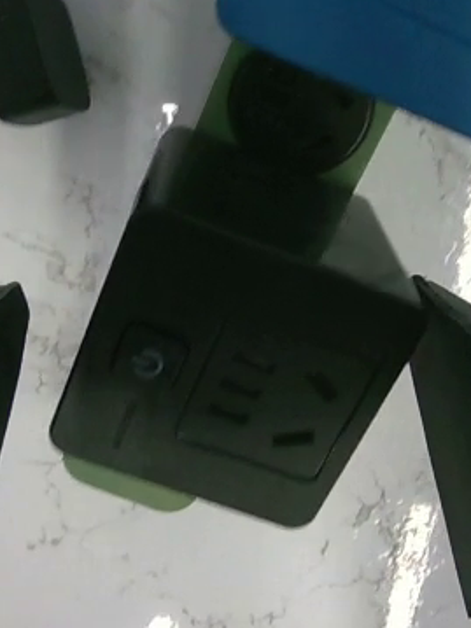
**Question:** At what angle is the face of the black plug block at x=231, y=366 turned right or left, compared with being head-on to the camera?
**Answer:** 0 degrees

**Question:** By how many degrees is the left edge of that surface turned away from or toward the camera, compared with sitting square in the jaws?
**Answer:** 1 degree away

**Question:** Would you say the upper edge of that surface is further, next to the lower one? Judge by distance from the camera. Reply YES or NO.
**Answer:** NO

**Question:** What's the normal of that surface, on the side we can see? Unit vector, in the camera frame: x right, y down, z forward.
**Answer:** x=0.01, y=0.46, z=-0.89

